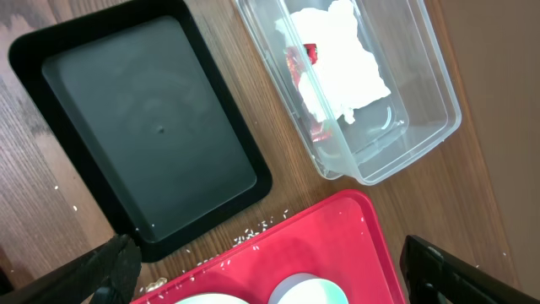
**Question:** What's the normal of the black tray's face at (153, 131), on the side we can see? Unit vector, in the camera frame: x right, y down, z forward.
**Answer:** x=0.32, y=0.01, z=-0.95

